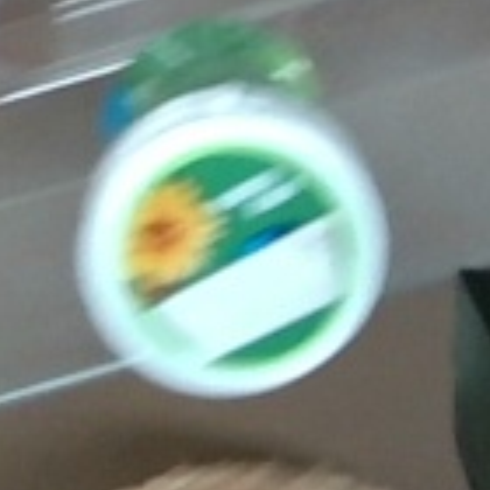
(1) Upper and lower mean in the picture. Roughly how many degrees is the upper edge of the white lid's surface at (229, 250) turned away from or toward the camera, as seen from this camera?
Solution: 21° toward
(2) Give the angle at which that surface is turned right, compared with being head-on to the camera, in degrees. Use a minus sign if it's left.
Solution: 3
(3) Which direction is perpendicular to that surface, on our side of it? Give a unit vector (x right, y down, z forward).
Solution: (0.06, 0.35, -0.93)
